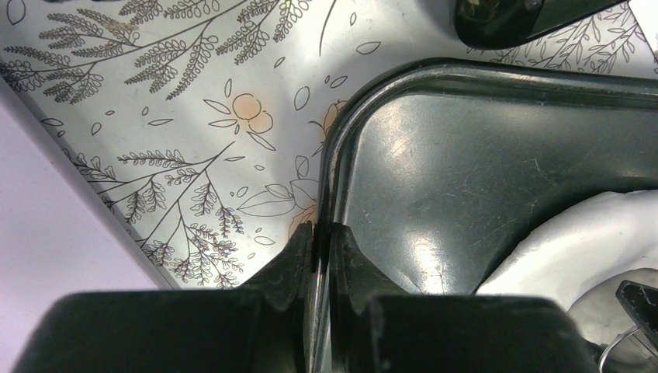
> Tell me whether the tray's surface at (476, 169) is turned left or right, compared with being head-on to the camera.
Right.
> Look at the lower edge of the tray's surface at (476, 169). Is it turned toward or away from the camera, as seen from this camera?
Away.
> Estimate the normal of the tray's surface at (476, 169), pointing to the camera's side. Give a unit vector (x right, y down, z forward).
x=0.10, y=0.50, z=-0.86
